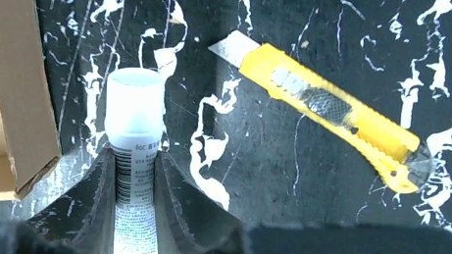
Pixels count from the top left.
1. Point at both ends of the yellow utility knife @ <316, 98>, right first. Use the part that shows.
<434, 176> and <217, 35>
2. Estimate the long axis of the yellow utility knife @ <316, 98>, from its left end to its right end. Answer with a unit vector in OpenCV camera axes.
[0.82, 0.54, 0.19]
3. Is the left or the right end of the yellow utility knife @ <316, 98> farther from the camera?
right
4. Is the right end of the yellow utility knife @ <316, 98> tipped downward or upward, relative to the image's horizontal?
down
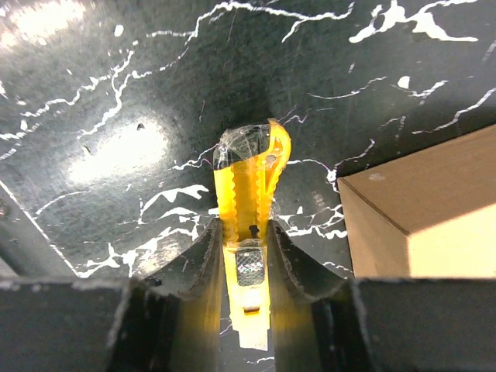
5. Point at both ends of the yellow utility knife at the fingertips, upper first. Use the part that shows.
<248, 118> and <247, 349>
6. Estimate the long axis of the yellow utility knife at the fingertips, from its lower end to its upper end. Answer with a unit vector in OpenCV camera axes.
[0.00, -0.89, -0.47]
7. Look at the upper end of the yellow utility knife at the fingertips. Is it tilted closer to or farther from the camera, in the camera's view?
closer
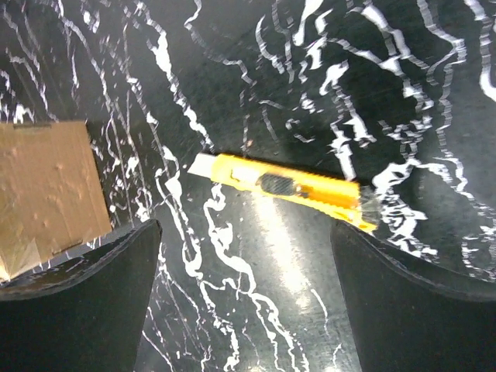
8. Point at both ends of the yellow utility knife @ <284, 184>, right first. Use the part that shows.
<382, 210> and <191, 160>
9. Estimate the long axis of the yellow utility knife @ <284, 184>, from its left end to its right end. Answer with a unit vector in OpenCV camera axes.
[0.92, 0.25, -0.31]
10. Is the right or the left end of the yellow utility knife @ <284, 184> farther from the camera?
left
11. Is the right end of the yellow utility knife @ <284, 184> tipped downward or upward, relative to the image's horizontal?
down
